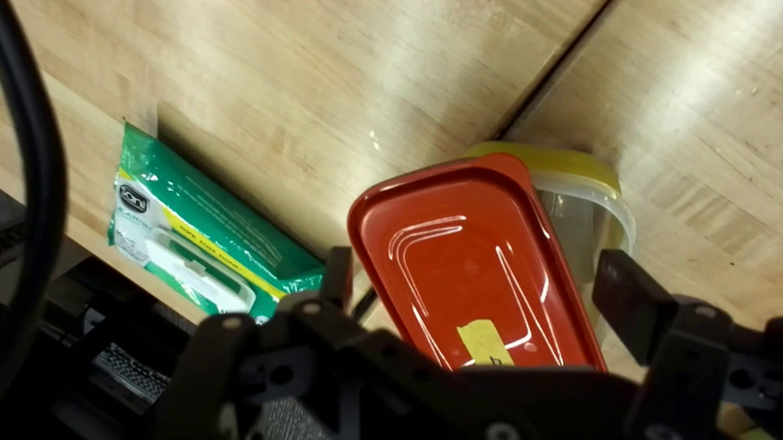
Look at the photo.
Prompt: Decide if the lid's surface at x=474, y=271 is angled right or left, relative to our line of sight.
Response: left

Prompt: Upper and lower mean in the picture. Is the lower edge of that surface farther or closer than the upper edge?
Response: farther

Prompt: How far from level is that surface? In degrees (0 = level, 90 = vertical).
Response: 2 degrees

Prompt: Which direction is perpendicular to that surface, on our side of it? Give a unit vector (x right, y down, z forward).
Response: x=-0.35, y=0.49, z=-0.80

